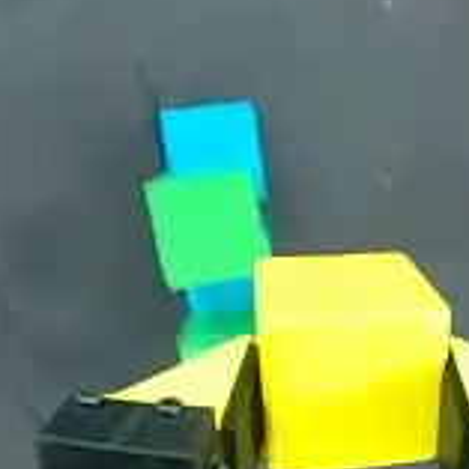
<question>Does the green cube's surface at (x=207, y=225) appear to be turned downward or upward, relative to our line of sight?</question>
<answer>Downward.</answer>
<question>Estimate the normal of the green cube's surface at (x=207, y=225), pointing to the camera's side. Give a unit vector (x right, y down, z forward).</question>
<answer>x=-0.04, y=0.21, z=-0.98</answer>
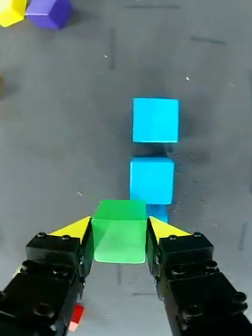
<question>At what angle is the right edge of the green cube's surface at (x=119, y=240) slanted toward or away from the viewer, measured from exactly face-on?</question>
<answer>5° toward the viewer.</answer>
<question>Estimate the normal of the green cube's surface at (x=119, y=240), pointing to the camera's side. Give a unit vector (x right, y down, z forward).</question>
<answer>x=-0.05, y=0.18, z=-0.98</answer>
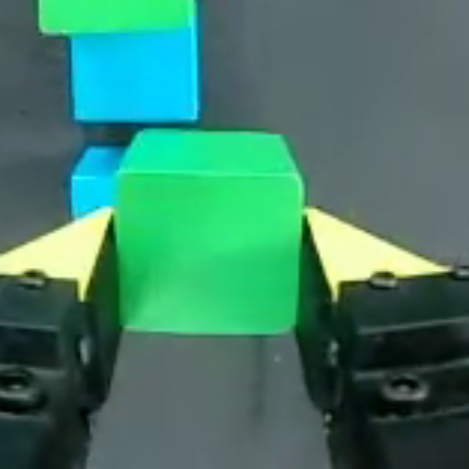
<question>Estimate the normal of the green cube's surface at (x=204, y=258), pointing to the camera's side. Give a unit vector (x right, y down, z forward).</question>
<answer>x=0.02, y=0.33, z=-0.94</answer>
